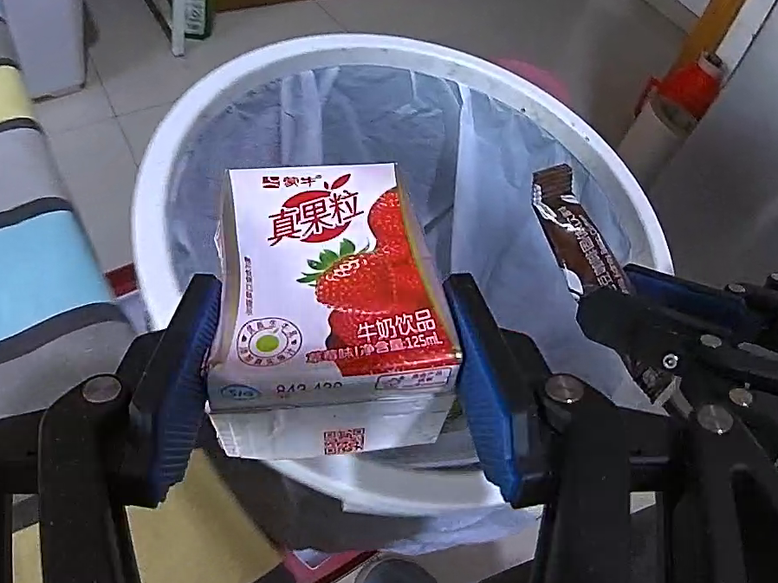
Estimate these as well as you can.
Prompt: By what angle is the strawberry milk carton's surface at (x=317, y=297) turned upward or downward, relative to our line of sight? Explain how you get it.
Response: Normal (right, down, forward): [0.06, -0.63, -0.77]
Result: 39° upward

